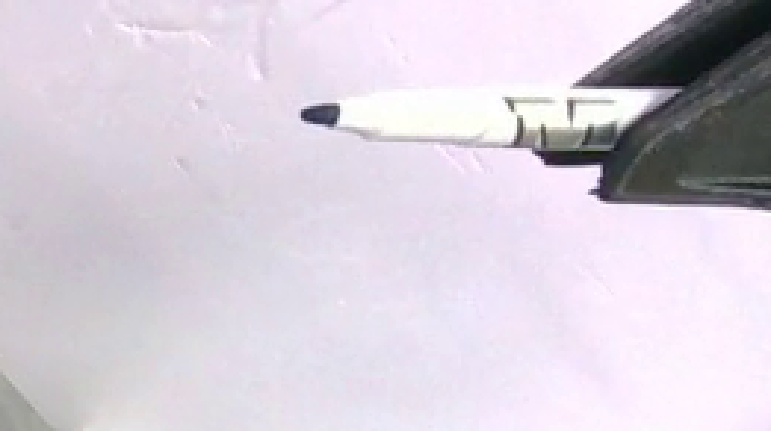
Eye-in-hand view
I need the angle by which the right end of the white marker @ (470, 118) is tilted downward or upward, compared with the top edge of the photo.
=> 1° down
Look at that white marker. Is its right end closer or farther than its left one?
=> farther
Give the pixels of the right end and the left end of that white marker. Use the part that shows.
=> (663, 120) and (301, 115)
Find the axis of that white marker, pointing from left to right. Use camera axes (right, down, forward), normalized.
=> x=0.78, y=0.09, z=0.62
